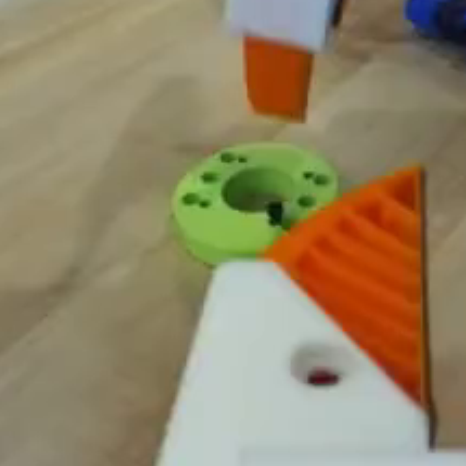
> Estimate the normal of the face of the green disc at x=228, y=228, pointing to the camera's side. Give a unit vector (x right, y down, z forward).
x=-0.14, y=-0.73, z=-0.67
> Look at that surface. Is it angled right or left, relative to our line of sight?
Left.
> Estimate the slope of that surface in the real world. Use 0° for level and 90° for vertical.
1°.
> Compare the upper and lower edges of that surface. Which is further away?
The upper edge.
